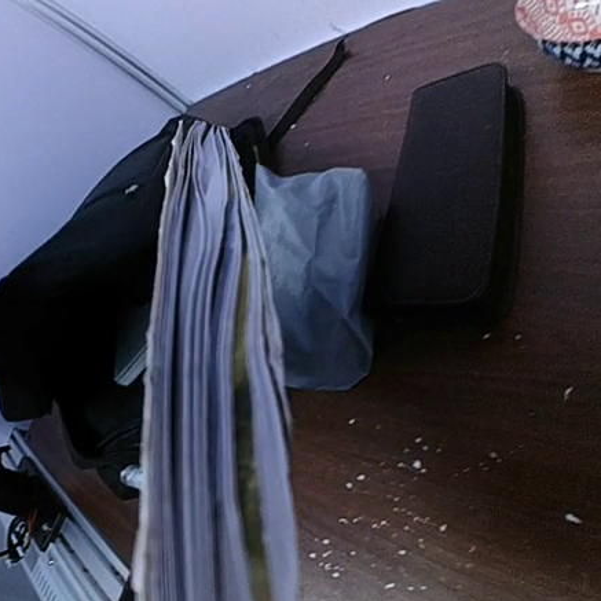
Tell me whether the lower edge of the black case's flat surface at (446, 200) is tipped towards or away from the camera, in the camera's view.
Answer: towards
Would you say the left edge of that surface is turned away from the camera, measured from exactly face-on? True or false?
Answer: true
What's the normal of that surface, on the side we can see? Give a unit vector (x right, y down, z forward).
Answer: (-0.67, -0.44, -0.60)
